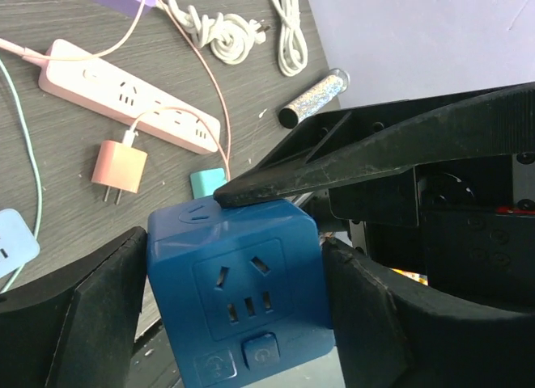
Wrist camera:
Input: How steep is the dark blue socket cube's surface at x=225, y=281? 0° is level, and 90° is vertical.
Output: 39 degrees
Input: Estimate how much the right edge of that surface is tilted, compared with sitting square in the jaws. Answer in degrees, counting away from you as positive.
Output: 13
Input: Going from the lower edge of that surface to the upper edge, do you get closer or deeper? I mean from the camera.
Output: Closer
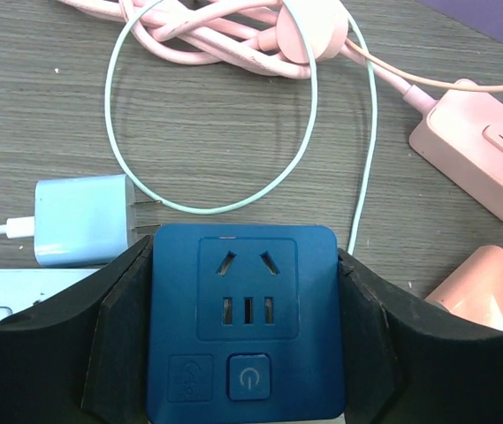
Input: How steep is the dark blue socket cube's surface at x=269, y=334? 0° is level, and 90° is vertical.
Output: 2 degrees
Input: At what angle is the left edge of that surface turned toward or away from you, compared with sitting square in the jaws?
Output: 6 degrees toward
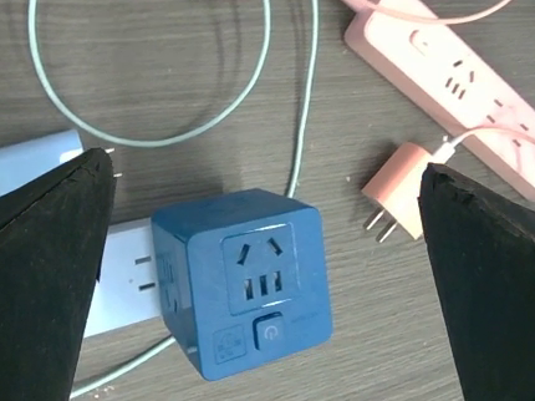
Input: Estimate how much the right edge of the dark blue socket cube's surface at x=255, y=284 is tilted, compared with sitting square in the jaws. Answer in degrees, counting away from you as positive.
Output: 26
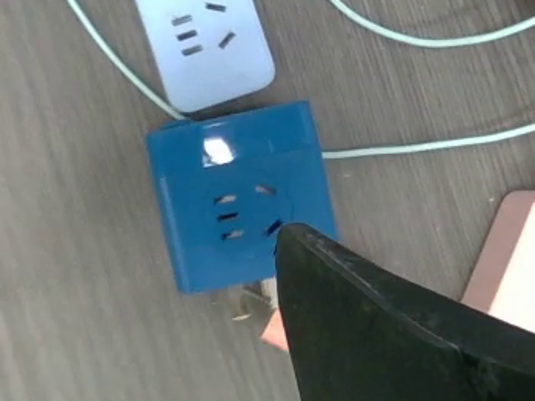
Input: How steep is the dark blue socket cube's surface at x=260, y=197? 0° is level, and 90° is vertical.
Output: 2 degrees
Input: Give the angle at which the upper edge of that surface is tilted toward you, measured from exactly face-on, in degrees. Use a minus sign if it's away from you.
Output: 5
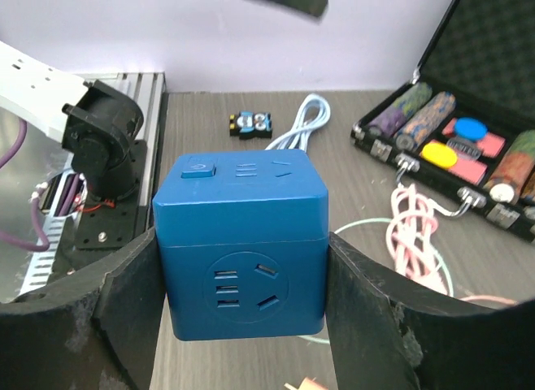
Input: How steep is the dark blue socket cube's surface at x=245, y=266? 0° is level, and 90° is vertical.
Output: 61 degrees
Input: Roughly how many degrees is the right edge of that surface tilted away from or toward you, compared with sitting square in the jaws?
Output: 2 degrees away
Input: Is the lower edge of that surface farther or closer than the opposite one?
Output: Farther
